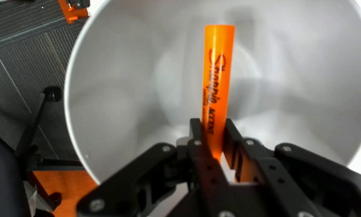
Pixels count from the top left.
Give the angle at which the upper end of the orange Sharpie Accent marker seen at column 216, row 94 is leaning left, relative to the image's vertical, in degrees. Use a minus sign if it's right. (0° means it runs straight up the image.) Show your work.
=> Ends: upper column 220, row 24; lower column 212, row 162
Result: -3
